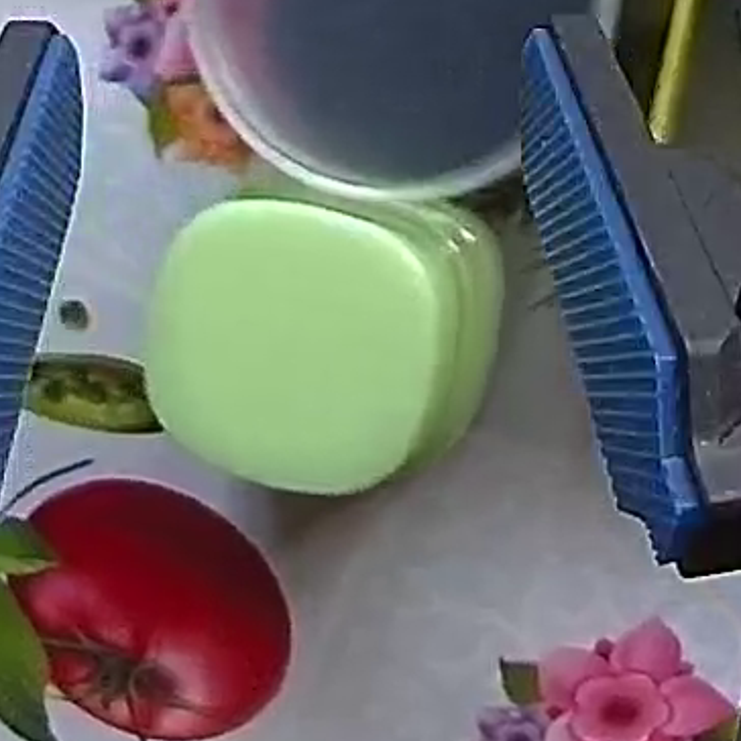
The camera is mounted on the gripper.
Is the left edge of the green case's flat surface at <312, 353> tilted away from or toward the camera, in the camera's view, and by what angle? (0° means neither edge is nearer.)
17° away
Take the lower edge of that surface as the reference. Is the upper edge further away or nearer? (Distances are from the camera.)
Nearer
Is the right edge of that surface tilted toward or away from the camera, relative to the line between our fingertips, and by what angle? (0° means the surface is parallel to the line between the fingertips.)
18° toward
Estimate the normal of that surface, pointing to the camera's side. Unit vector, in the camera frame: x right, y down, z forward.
x=-0.25, y=0.19, z=-0.95
